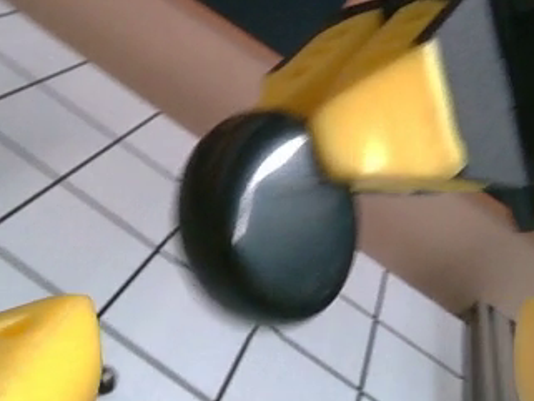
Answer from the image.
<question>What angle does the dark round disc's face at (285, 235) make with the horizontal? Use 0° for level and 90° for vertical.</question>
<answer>45°</answer>
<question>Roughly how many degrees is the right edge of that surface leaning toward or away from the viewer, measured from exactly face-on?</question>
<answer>41° away from the viewer</answer>
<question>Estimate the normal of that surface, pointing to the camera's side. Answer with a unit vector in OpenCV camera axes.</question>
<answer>(0.64, -0.01, -0.77)</answer>
